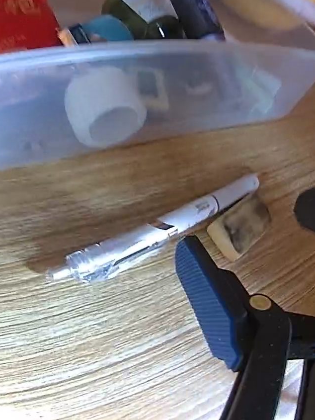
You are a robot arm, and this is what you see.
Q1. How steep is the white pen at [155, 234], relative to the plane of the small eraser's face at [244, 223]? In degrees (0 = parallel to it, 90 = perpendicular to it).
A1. 2°.

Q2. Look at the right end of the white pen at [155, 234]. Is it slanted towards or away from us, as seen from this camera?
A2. Away from us.

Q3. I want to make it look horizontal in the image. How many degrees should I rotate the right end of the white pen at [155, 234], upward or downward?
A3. Turn it downward by 28°.

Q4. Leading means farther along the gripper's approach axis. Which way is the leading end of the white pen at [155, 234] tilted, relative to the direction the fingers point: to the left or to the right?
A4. To the right.

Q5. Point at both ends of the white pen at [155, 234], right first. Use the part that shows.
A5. [256, 176] and [49, 285]

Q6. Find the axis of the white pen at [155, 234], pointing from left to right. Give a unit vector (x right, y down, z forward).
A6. [0.80, -0.39, 0.46]

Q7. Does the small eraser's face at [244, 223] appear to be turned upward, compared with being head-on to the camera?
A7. Yes.

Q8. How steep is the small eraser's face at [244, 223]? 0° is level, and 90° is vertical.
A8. 0°.

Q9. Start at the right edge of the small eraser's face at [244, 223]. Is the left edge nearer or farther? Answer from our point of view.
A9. Nearer.

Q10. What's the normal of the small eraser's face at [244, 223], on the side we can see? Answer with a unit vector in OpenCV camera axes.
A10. [0.34, -0.41, -0.85]

